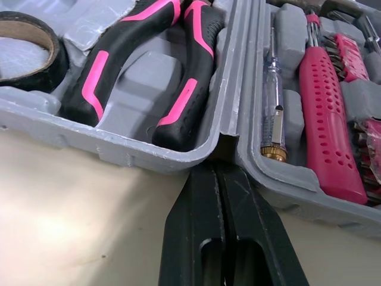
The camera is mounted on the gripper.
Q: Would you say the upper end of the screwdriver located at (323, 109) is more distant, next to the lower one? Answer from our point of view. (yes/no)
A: Yes
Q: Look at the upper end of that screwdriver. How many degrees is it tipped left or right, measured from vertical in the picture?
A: Left by 9 degrees
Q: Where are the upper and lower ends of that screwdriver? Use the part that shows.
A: (307, 11) and (337, 204)
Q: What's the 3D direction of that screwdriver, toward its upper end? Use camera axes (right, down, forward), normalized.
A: [0.21, -0.80, 0.56]
